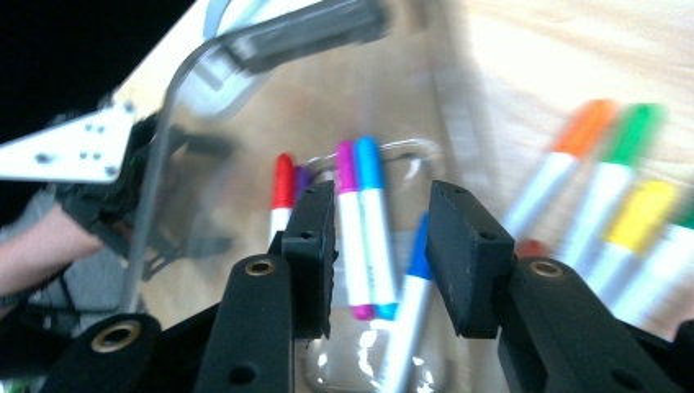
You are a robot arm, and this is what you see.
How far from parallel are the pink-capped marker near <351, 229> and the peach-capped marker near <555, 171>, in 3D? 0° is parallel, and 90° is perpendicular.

46°

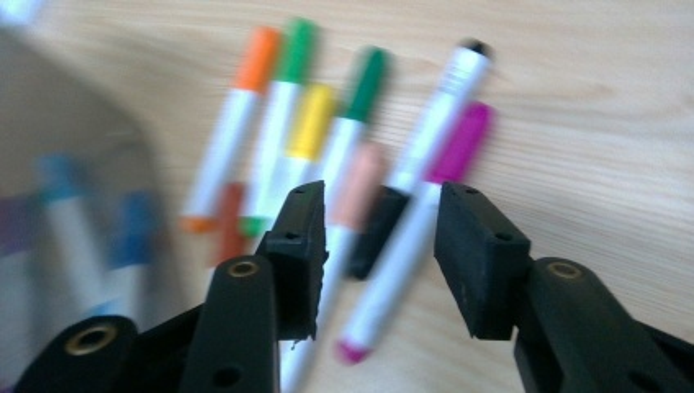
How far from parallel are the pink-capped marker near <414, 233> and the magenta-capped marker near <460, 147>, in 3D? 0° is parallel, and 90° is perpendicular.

3°

